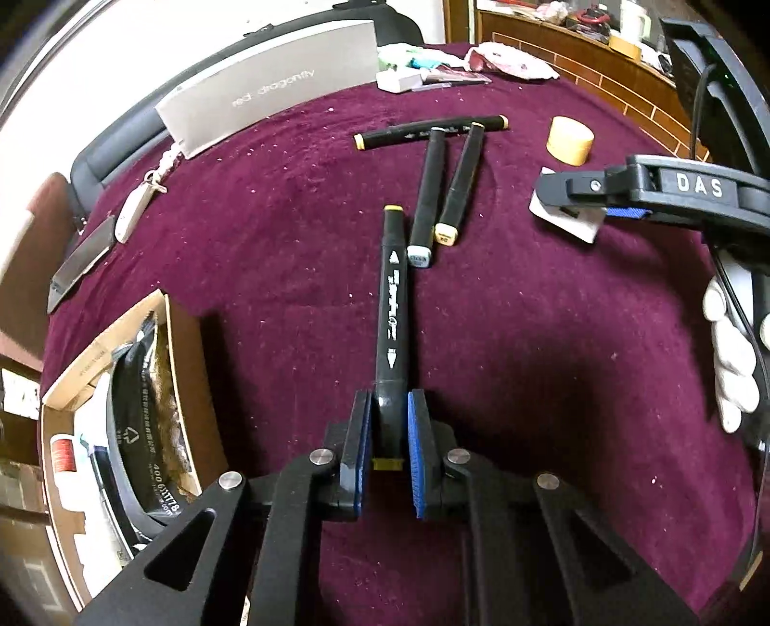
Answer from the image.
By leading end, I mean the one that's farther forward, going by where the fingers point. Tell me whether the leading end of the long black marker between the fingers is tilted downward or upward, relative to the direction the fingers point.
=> Up
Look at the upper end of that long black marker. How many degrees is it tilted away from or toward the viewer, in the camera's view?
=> 28 degrees away
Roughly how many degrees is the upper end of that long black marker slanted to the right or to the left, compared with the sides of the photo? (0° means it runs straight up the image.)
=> 1 degree right
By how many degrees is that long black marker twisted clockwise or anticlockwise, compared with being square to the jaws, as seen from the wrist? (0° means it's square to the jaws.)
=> 2 degrees clockwise
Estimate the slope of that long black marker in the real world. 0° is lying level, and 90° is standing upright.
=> 0 degrees
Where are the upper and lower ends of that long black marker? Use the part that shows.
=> [394, 205] and [389, 470]
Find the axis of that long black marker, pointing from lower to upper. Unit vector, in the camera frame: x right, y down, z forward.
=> x=0.03, y=-0.89, z=0.46
